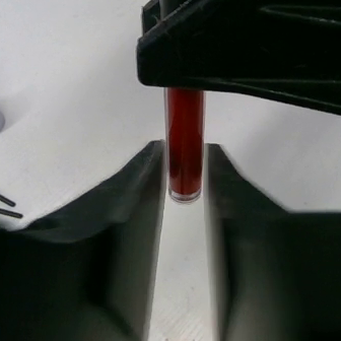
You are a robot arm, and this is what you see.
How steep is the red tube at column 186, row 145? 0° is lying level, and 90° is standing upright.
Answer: 58°
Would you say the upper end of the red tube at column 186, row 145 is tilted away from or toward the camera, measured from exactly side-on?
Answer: Toward the camera
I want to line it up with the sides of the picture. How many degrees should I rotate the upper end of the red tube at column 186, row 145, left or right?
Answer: Turn it 1° left
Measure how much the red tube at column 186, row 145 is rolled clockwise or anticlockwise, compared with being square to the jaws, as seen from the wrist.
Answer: 2° clockwise
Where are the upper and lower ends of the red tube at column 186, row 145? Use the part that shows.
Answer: column 187, row 89 and column 185, row 202
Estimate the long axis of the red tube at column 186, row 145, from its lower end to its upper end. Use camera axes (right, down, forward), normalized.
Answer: [-0.01, -0.69, -0.72]
